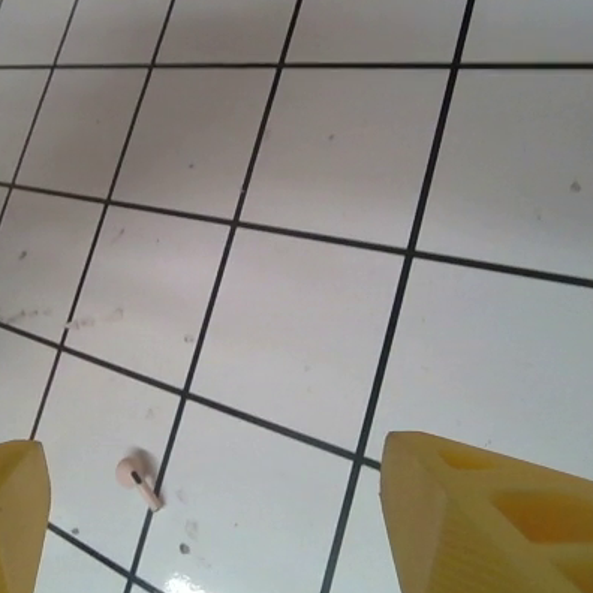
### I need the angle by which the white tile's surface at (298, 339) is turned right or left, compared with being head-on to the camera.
21° left.

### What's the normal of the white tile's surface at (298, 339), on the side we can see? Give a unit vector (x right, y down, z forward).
[-0.36, -0.20, -0.91]

